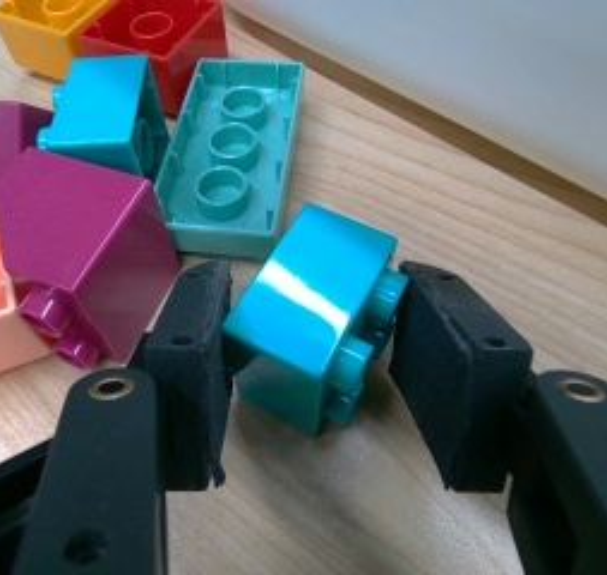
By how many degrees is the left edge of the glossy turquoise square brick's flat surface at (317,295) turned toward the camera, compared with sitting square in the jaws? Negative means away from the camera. -5
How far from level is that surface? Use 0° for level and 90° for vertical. 1 degree.
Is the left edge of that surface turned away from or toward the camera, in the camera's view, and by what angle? 0 degrees.
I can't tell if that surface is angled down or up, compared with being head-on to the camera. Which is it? Up.
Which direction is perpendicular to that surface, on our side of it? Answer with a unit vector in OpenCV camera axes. (-0.02, -0.52, -0.86)
